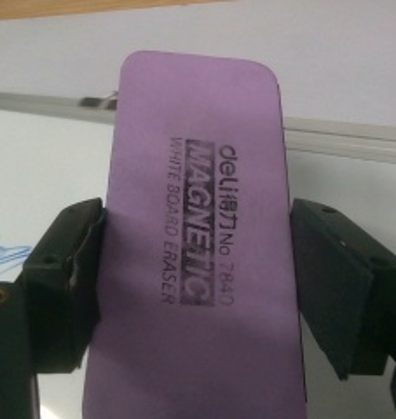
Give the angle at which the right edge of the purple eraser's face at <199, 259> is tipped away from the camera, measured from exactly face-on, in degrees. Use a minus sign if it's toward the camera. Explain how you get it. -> Normal (right, down, forward): (0.10, -0.36, -0.93)
Result: 6
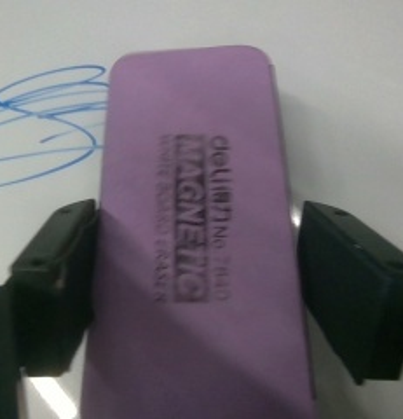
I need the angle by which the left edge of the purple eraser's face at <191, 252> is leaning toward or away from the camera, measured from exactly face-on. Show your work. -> Normal (right, down, forward): (-0.02, -0.35, -0.94)
Result: 3° away
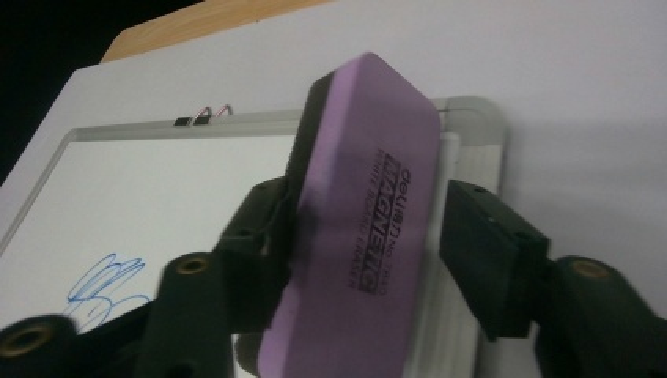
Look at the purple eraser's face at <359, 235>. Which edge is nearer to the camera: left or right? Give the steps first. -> Normal (right, down, forward): (0.60, -0.09, -0.79)
Result: left
